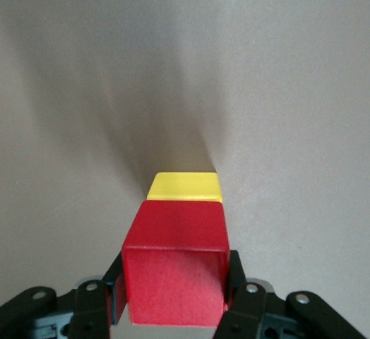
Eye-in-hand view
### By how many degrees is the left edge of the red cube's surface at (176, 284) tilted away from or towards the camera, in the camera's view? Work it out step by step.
Normal (right, down, forward): (-0.06, 0.26, -0.96)
Result: away from the camera by 6°

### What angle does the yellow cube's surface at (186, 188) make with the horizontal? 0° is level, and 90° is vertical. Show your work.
Normal (right, down, forward): (0.02, -0.96, -0.29)
Up: (-0.06, 0.30, -0.95)
Result: 90°

